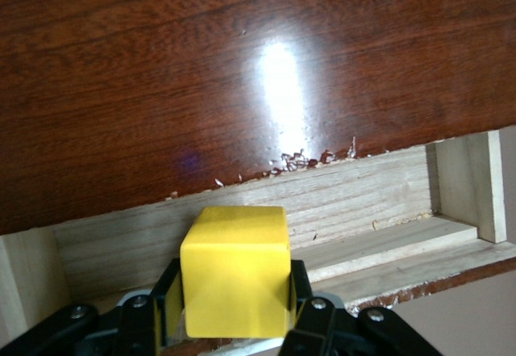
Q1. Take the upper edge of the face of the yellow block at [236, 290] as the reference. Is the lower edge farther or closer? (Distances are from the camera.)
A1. farther

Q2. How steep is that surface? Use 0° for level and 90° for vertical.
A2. 13 deg

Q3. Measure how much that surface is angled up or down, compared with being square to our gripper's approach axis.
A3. down by 3 deg

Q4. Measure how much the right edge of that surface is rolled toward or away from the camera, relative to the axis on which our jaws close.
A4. toward the camera by 1 deg

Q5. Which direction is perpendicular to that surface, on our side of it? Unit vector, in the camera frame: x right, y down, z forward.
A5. (-0.01, 0.22, -0.98)

